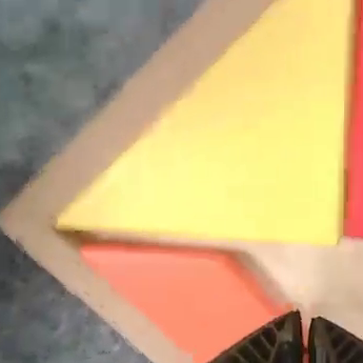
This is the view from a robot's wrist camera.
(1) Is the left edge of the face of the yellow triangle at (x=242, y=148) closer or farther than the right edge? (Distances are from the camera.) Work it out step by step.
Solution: Normal (right, down, forward): x=-0.30, y=0.15, z=-0.94
Result: Farther
